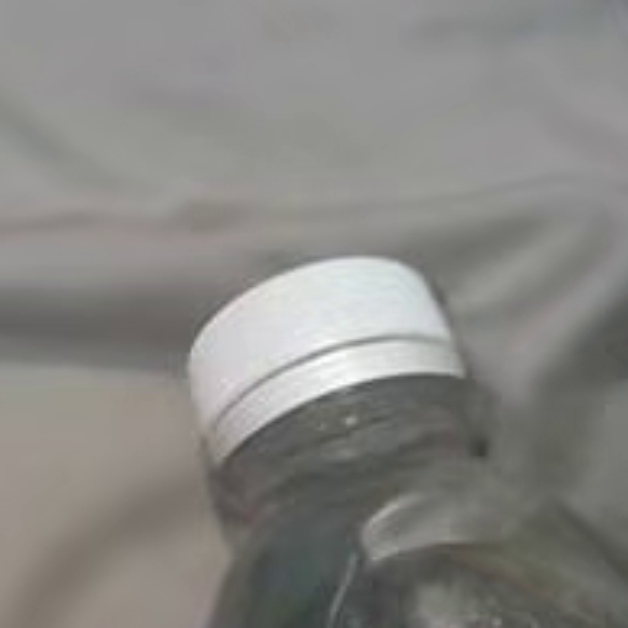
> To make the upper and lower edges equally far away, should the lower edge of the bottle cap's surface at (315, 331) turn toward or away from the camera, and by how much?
Turn it away from the camera by 21°
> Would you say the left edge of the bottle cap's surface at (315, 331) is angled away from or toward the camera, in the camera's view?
Away
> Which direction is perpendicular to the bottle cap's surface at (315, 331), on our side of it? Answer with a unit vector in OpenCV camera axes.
[-0.22, -0.37, -0.90]
